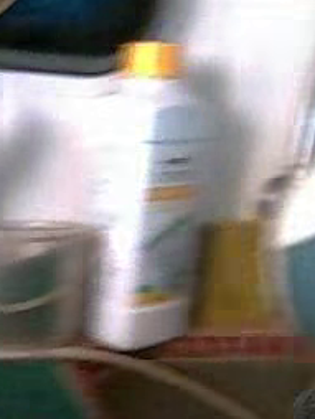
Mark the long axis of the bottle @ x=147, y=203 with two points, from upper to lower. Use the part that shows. x=148, y=43 and x=146, y=349
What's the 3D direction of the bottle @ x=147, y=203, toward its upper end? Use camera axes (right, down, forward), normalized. [-0.01, -0.99, -0.14]
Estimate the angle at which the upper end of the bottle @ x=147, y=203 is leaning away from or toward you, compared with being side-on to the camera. 8 deg toward
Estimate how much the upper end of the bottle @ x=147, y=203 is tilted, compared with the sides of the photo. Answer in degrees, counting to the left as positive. 0
